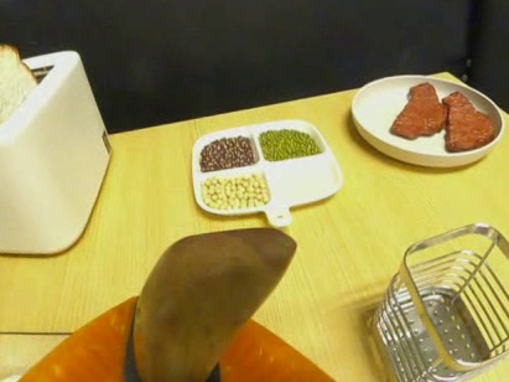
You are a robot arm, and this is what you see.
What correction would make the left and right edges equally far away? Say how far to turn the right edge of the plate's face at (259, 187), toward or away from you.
turn it 7 degrees away from me
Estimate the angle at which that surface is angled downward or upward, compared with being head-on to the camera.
47 degrees up
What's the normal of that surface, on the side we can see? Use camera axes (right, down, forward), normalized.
x=-0.09, y=-0.72, z=-0.68
